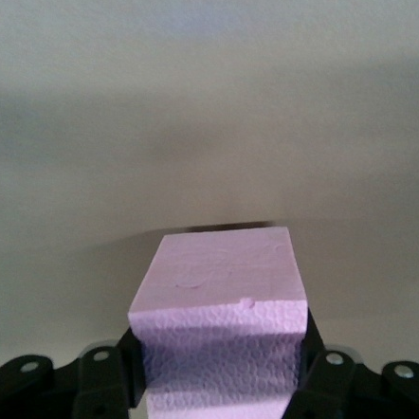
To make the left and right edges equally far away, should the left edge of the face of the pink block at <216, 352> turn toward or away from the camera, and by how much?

Turn it 2° toward the camera.

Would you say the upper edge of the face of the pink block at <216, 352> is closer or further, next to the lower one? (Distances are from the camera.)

Closer.

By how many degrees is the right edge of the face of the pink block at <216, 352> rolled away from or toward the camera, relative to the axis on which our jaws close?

3° away.

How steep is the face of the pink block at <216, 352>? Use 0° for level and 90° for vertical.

9°.

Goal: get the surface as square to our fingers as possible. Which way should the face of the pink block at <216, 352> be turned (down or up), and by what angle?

Turn it 11° up.

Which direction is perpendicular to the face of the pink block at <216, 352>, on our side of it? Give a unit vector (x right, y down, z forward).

(-0.06, 0.31, -0.95)

